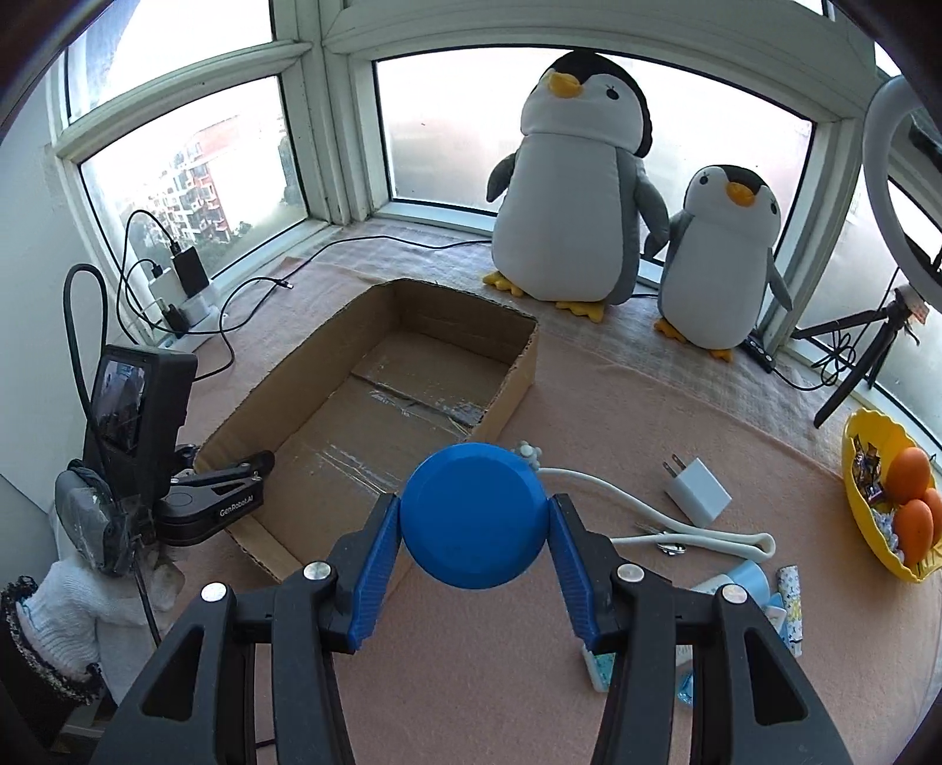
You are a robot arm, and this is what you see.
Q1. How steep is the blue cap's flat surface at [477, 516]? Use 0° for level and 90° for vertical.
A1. 24 degrees

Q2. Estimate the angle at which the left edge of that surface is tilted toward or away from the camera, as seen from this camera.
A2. toward by 1 degree

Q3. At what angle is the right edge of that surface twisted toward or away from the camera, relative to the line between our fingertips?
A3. 0 degrees

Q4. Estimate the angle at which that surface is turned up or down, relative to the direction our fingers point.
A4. up by 29 degrees

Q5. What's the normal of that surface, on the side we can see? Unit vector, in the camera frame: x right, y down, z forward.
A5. [0.00, -0.31, -0.95]

